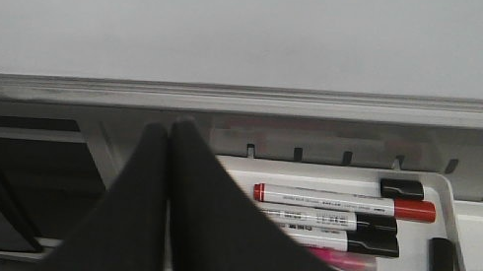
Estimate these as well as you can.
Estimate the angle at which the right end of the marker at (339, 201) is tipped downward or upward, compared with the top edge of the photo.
7 degrees down
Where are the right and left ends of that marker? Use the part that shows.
(434, 213) and (253, 191)
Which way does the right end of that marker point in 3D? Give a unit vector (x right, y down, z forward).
x=0.99, y=0.08, z=-0.07
